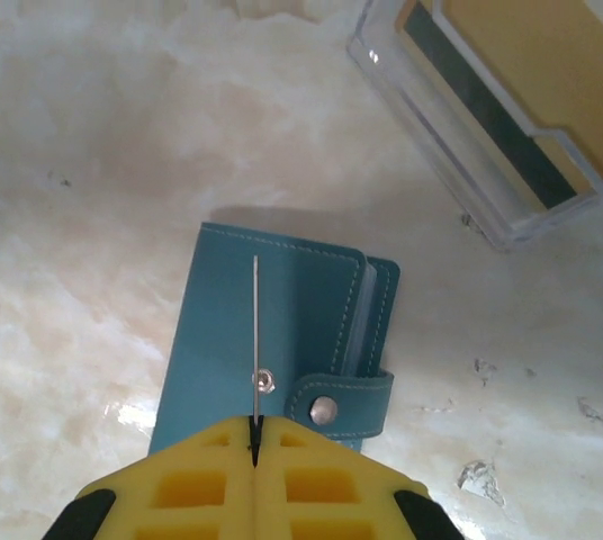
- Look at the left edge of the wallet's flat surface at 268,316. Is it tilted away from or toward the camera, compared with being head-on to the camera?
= away from the camera
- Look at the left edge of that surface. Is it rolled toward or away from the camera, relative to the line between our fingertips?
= away from the camera
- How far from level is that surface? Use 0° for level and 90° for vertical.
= 20 degrees
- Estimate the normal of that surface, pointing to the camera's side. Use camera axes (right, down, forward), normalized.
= (-0.45, -0.11, -0.89)
